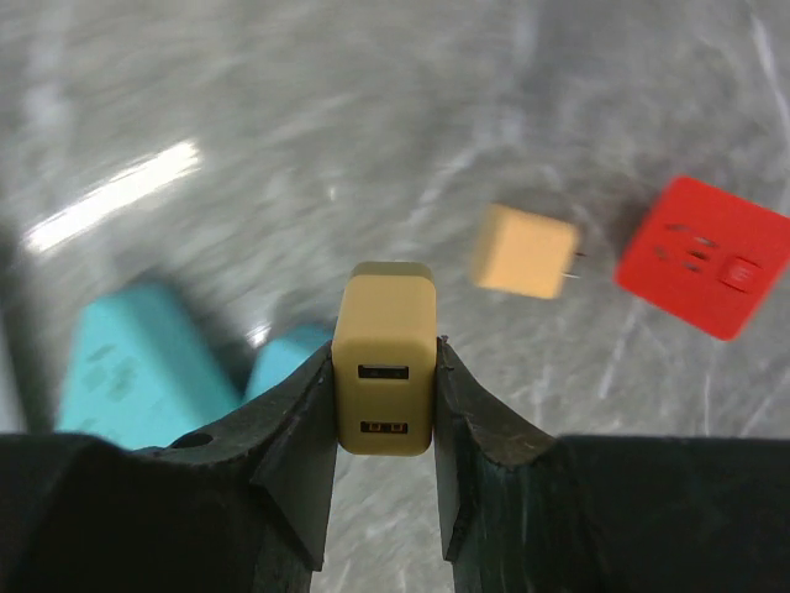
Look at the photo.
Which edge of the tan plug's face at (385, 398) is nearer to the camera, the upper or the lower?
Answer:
upper
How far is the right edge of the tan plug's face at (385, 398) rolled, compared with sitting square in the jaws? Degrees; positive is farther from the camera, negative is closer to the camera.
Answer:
0
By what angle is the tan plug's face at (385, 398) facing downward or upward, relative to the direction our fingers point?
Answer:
up by 27°
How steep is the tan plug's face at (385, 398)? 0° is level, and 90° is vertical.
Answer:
10°
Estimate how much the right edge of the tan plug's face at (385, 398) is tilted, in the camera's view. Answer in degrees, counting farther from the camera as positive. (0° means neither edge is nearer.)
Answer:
-3
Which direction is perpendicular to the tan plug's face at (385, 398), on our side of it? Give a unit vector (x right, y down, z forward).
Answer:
[-0.03, 0.39, -0.92]
